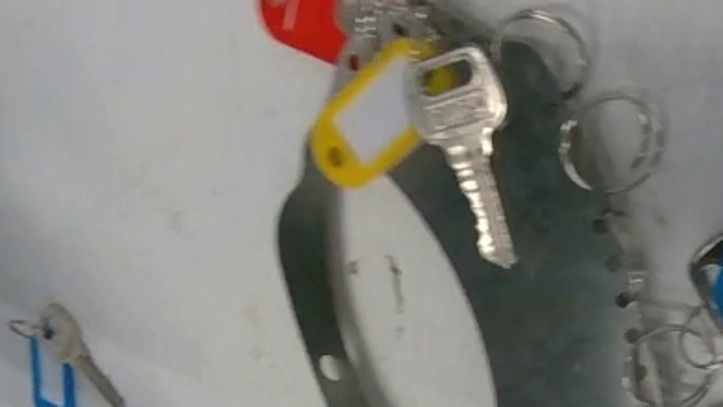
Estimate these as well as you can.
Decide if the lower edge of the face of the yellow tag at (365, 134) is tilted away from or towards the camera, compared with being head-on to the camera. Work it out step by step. Normal (right, down, forward): (-0.53, 0.31, -0.79)
Result: Away
